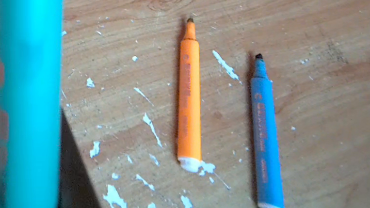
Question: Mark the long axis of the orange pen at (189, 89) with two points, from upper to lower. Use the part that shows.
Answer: (189, 17) and (189, 171)

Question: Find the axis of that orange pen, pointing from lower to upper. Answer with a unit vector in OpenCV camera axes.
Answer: [0.10, -0.93, 0.35]

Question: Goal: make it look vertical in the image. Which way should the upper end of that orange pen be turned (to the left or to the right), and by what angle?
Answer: 0 deg

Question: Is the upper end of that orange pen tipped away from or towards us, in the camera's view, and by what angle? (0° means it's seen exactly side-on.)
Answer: 23 deg away from us

